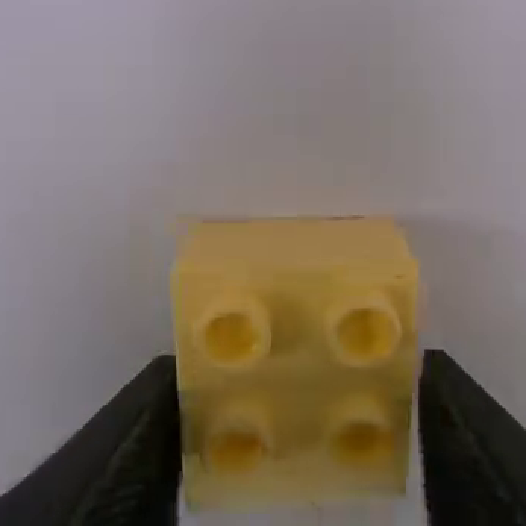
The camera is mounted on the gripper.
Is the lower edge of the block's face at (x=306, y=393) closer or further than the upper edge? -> Further.
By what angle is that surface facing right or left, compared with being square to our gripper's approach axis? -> 2 degrees right.
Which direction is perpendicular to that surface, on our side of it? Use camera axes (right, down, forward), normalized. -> [-0.03, 0.38, -0.93]
